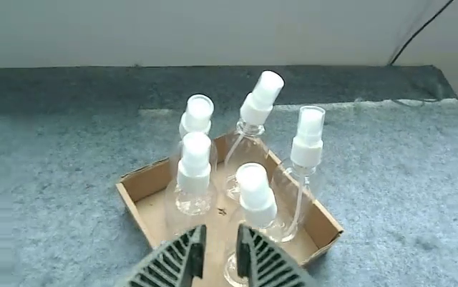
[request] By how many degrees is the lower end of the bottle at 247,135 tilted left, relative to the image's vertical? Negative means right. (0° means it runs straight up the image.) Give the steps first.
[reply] Ends: lower 222,195; upper 273,72
Result: 22
